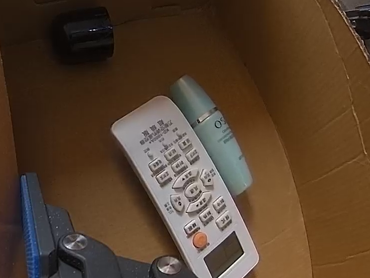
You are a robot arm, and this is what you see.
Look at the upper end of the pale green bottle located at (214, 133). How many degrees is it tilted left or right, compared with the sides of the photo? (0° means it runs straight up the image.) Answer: left by 31°
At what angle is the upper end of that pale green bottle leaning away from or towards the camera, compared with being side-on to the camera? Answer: away by 1°
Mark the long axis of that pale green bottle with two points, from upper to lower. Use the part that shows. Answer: (178, 79) and (245, 190)
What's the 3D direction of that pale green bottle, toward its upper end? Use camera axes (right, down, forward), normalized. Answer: x=-0.55, y=-0.84, z=0.07
